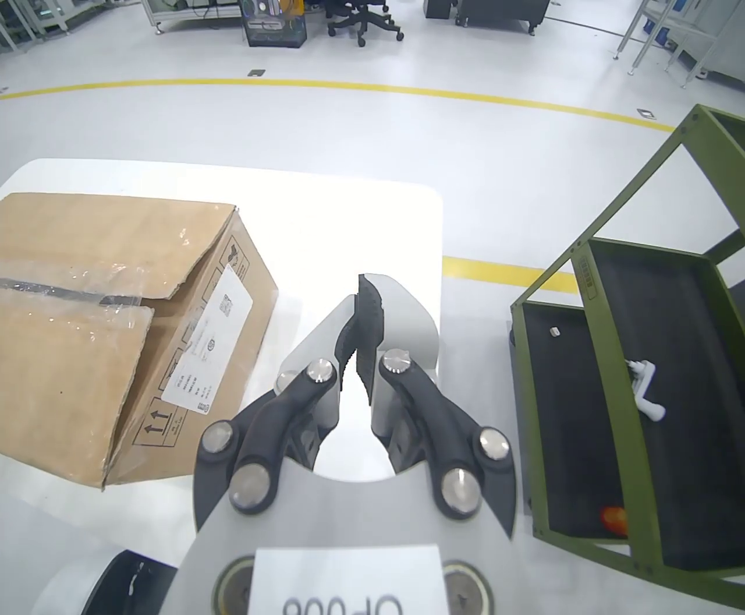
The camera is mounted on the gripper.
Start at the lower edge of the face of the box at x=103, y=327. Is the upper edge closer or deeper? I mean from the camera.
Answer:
Deeper
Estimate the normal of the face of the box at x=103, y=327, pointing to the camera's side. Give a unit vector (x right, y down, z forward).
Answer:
x=0.00, y=-0.45, z=-0.89
